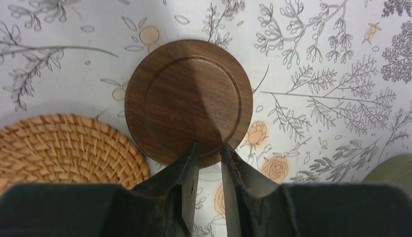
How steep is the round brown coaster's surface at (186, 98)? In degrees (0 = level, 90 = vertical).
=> 4°
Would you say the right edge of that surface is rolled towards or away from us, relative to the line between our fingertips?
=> away from us
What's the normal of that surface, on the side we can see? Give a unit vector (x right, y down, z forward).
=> x=0.22, y=0.19, z=-0.96
